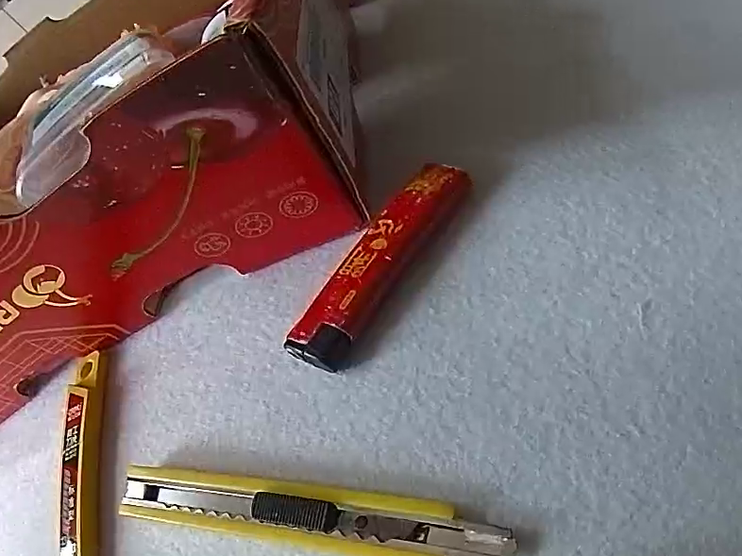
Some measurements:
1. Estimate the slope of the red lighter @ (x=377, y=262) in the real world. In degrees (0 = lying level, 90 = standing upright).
4°
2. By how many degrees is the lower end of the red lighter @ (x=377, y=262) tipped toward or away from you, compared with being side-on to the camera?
Toward me by 25°
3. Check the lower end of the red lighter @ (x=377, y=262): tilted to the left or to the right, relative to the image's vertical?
To the left
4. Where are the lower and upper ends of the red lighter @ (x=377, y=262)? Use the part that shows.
(x=307, y=364) and (x=456, y=165)
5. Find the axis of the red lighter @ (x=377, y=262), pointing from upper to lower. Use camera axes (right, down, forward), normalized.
[-0.52, 0.77, -0.38]
